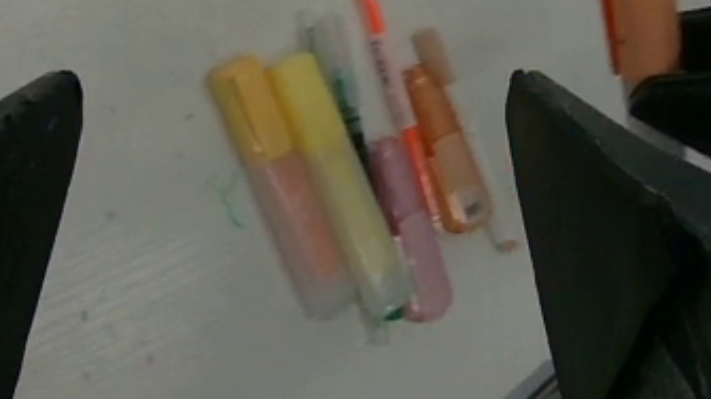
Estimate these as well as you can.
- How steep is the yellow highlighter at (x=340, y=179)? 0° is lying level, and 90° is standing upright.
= 2 degrees
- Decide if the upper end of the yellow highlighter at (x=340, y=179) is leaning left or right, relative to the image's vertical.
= left
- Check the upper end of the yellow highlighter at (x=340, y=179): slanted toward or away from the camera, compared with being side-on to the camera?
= toward the camera
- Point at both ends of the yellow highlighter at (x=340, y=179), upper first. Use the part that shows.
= (x=291, y=55) and (x=394, y=313)
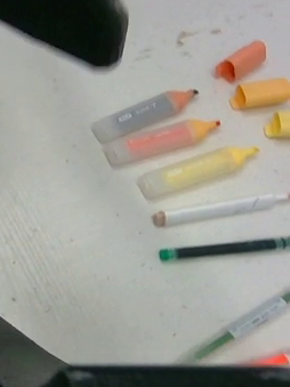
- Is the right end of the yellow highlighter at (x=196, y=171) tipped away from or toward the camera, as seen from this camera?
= away from the camera
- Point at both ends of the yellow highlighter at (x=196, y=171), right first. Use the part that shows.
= (x=258, y=148) and (x=140, y=191)
